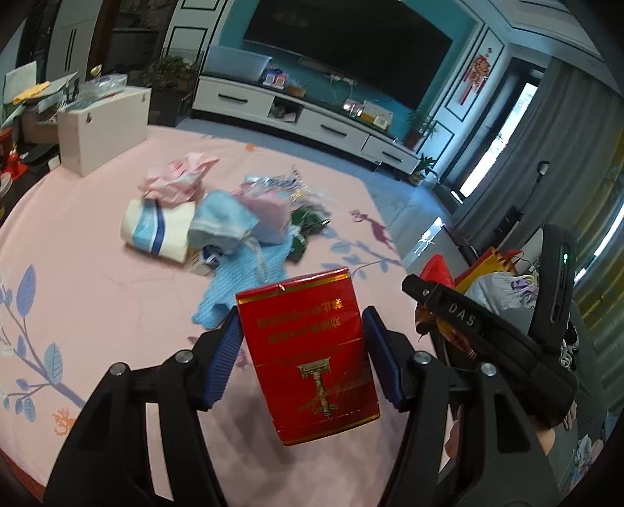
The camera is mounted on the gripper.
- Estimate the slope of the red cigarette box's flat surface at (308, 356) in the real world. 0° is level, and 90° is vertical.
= 35 degrees.
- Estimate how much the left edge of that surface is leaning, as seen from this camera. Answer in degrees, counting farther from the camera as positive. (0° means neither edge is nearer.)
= -6
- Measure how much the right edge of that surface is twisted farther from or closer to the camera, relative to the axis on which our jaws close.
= Farther from the camera by 4 degrees.
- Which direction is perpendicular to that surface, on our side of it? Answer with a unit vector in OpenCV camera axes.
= x=0.11, y=-0.23, z=-0.97
